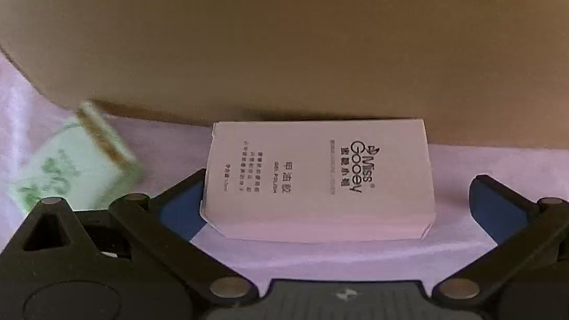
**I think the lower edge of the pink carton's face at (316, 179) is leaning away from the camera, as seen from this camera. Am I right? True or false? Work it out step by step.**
Normal (right, down, forward): [-0.15, -0.26, -0.96]
Result: false

